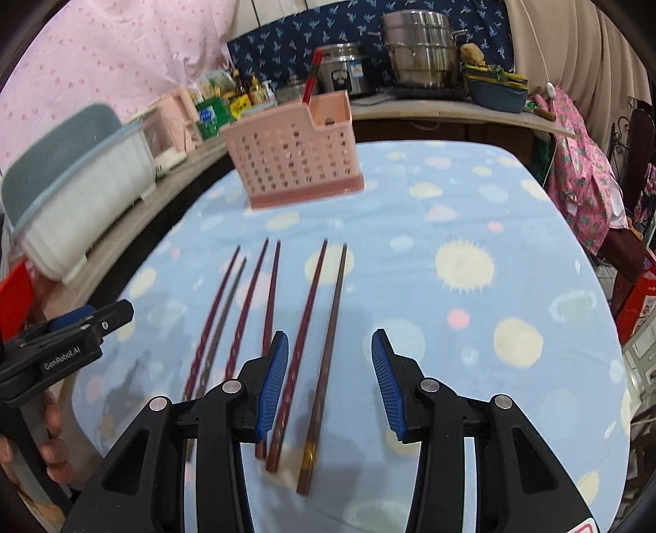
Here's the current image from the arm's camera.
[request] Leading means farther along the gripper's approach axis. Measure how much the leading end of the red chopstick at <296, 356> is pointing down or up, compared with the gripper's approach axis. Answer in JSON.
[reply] {"direction": "up", "degrees": 33}
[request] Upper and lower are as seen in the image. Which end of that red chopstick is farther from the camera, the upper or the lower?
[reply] The upper end
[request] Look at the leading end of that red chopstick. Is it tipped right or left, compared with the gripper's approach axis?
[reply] Right
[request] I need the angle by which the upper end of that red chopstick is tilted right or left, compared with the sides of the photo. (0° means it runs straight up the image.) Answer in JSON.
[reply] {"direction": "right", "degrees": 13}
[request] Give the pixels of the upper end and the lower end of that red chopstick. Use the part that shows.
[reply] <326, 239> and <270, 472>
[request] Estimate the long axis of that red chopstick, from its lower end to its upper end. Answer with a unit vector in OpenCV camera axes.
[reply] (0.16, -0.71, 0.68)
